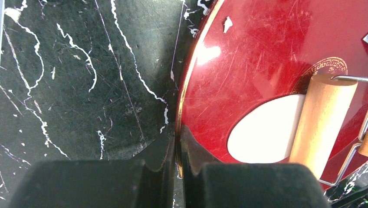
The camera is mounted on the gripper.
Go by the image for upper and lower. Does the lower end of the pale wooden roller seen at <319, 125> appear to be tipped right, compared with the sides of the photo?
Nope
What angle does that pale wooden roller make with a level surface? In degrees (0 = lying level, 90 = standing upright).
3 degrees
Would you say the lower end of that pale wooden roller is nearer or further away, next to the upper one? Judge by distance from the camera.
Further away
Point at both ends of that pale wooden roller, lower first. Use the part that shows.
<304, 173> and <335, 75>
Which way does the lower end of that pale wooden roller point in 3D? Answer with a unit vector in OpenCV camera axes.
[0.07, 0.88, 0.46]
